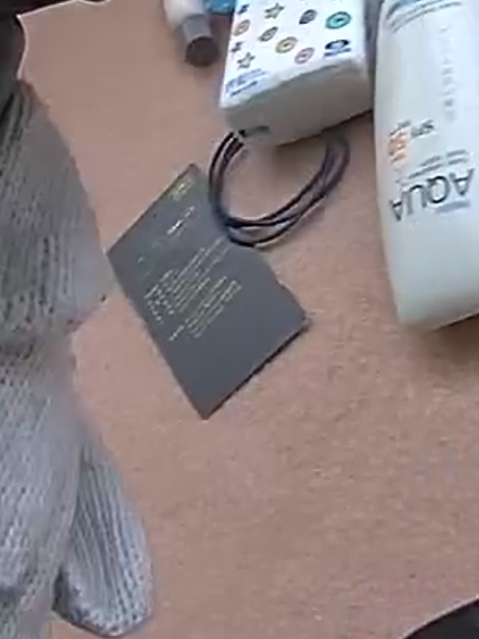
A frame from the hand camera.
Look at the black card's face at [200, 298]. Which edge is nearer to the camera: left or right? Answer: The right edge
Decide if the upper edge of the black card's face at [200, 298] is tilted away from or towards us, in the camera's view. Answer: Away from us
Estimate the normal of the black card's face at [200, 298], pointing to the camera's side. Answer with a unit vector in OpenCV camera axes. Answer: [-0.63, -0.38, -0.67]
